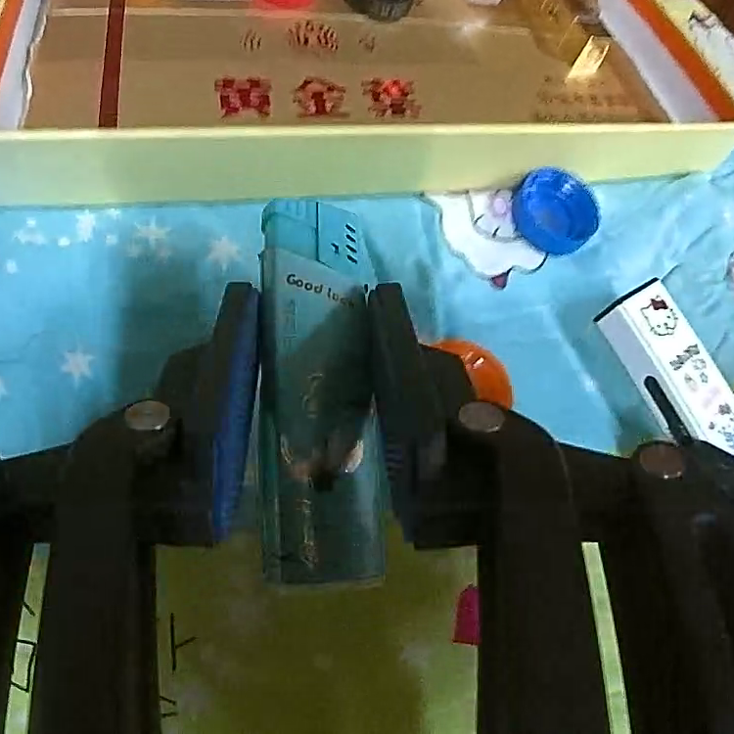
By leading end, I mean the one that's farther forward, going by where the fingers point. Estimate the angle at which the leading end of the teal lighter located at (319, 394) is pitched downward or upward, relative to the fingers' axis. 39° up
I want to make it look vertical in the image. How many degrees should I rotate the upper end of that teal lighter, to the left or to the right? turn it 2° right
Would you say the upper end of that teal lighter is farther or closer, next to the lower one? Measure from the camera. farther
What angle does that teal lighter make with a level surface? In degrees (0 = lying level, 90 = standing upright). 6°
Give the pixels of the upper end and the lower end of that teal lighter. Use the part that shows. (312, 199) and (327, 585)
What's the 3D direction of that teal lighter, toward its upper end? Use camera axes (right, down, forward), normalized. x=-0.07, y=-0.97, z=0.25
